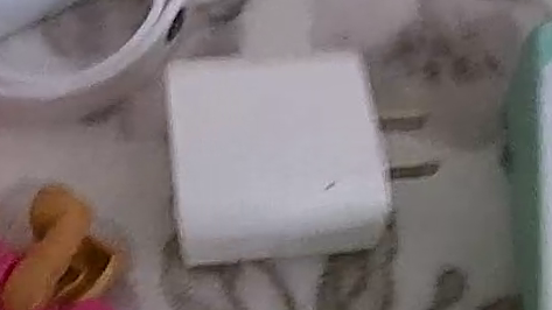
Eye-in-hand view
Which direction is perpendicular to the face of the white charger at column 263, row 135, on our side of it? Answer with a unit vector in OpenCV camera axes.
x=0.04, y=-0.47, z=-0.88
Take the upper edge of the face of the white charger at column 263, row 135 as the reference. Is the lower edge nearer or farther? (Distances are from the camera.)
Nearer
